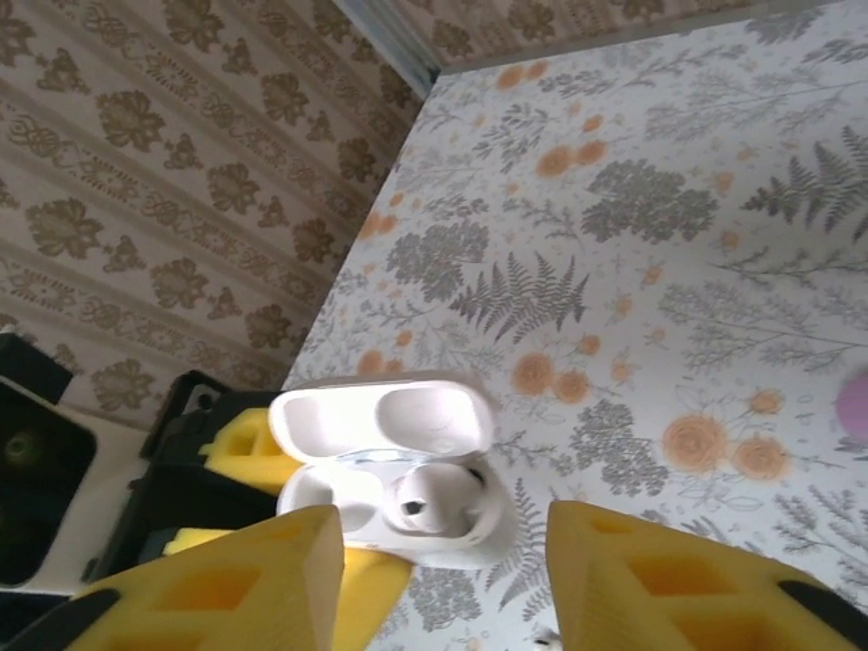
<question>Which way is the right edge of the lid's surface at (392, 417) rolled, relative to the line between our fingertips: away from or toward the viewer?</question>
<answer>toward</answer>
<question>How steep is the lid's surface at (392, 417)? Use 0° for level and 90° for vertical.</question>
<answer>48 degrees</answer>
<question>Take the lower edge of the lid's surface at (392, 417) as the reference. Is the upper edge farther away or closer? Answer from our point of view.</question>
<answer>closer</answer>
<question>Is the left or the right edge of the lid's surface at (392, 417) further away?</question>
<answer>left</answer>
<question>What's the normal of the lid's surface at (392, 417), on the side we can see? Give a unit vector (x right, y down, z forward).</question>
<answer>x=-0.32, y=0.34, z=-0.89</answer>
